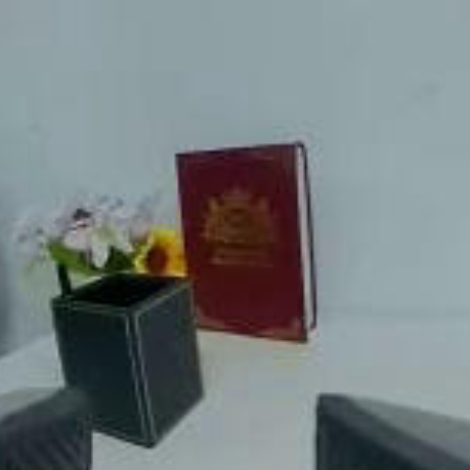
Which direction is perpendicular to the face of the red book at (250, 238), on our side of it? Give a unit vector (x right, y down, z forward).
x=-0.48, y=0.20, z=-0.86

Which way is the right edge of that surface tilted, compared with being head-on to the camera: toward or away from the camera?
toward

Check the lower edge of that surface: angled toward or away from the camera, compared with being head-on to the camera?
away

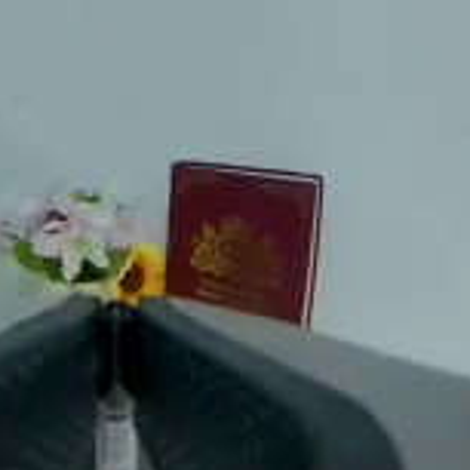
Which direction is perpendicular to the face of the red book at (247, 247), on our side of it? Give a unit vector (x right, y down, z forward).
x=-0.42, y=0.21, z=-0.88

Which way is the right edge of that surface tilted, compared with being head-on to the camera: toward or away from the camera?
toward

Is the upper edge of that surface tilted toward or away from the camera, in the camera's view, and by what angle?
toward by 15 deg

